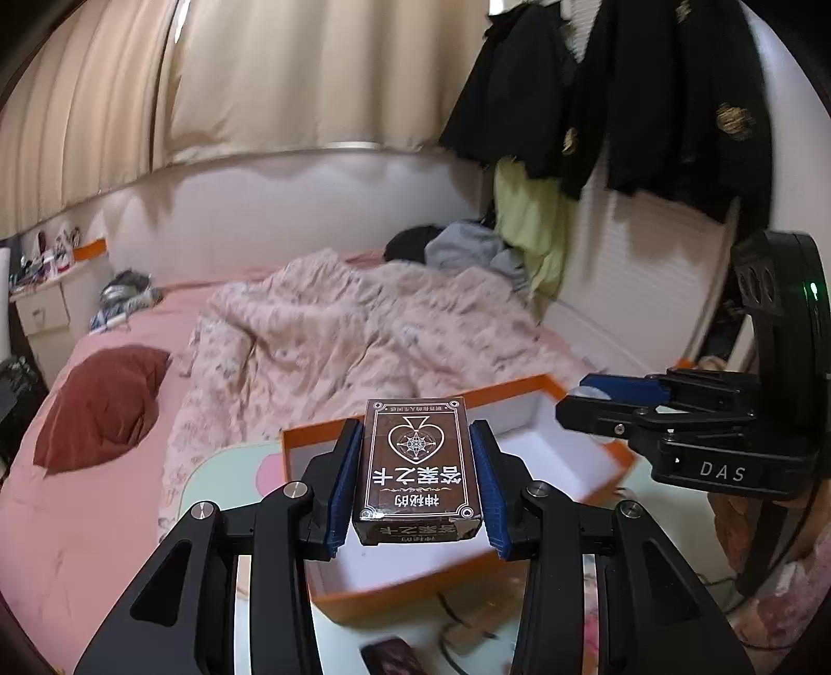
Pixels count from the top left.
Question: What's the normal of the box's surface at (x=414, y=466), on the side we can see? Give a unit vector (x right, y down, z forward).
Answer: (-0.03, -0.83, -0.55)

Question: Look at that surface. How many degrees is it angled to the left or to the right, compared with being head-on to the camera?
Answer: 2° left

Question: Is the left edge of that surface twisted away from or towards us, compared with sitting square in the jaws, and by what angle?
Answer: 3° away

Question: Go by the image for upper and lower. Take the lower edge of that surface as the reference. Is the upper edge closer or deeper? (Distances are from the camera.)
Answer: Deeper

